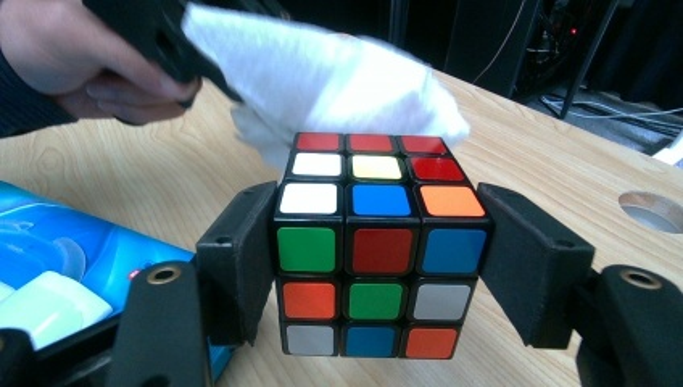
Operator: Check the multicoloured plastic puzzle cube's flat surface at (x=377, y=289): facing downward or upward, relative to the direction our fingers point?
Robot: Downward
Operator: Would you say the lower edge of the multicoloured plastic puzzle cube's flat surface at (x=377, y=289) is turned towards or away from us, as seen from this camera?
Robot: Away from us
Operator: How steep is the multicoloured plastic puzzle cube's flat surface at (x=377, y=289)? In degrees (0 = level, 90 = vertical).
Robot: 80 degrees
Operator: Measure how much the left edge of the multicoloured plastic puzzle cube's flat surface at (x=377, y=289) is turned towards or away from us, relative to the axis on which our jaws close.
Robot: 0 degrees
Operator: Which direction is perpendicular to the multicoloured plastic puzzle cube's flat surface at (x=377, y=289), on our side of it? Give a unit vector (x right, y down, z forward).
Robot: x=0.01, y=0.50, z=-0.86
